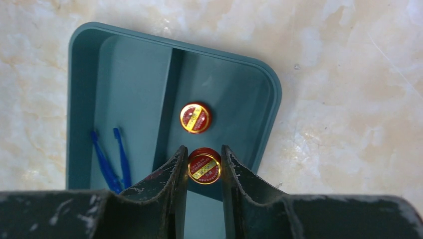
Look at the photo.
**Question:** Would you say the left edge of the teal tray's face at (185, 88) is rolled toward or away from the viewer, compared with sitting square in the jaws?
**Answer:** away

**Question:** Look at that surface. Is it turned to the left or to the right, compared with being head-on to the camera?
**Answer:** left

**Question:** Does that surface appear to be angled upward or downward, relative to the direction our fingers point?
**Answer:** up

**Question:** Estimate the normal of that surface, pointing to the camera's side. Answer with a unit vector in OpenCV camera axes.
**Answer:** (-0.21, 0.24, -0.95)

